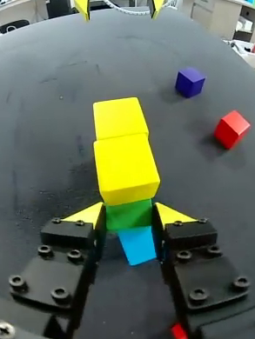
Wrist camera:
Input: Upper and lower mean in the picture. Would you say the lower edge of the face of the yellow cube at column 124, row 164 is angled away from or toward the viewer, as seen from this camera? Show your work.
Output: Normal (right, down, forward): [-0.01, -0.42, -0.91]
Result: Toward the viewer.
